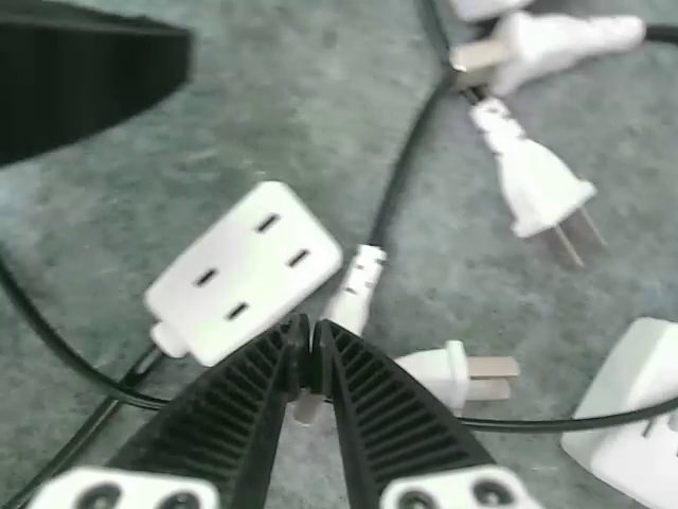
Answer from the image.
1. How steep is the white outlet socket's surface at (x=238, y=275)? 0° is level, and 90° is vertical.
6°
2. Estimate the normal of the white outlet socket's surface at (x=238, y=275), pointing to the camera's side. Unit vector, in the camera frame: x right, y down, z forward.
(-0.05, 0.02, -1.00)
